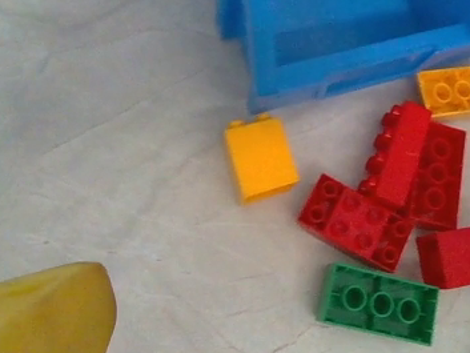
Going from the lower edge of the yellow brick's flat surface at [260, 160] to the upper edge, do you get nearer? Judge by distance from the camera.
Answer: no
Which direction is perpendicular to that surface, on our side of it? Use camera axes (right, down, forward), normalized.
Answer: [0.06, -0.19, -0.98]
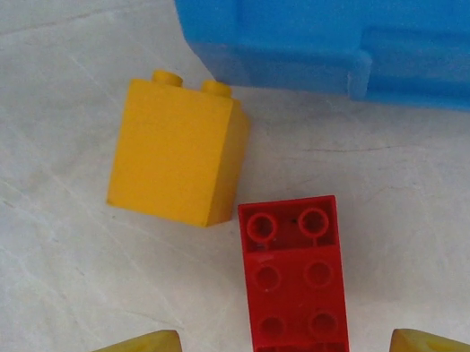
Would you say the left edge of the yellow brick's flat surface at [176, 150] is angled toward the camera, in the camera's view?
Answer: no
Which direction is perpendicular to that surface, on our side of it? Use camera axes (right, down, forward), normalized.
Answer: [-0.19, -0.06, -0.98]
